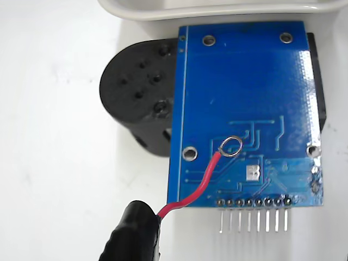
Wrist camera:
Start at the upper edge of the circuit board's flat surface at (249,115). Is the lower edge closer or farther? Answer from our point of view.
closer

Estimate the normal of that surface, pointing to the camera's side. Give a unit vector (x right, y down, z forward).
x=-0.25, y=-0.36, z=-0.90

